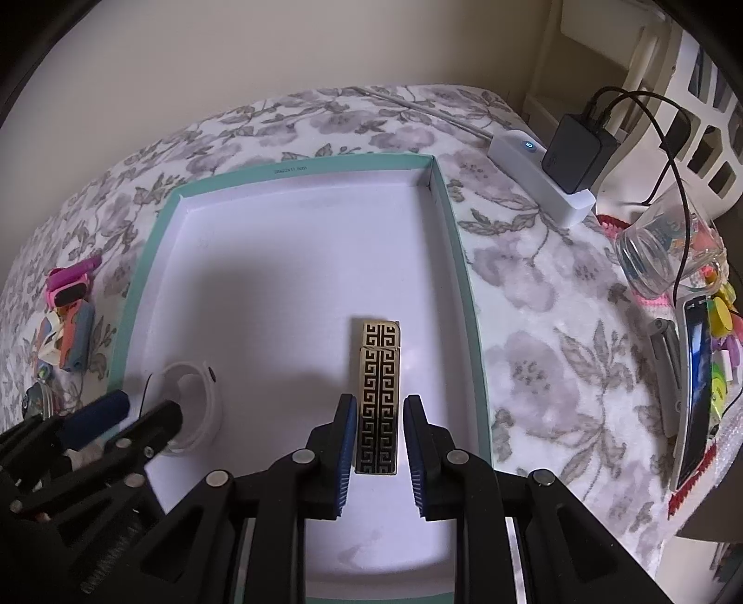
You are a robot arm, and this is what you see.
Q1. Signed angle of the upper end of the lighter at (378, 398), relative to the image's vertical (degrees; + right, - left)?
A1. 2

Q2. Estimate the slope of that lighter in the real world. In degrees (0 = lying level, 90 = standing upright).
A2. 0°

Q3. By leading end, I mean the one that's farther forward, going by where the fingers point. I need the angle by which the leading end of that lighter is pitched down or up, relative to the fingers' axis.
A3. 54° up

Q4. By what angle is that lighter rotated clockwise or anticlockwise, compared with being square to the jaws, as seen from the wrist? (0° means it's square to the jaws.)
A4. 2° clockwise

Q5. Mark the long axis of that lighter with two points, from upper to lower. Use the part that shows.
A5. (380, 320) and (376, 475)

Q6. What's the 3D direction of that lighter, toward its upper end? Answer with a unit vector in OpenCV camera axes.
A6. x=0.04, y=-0.90, z=0.44

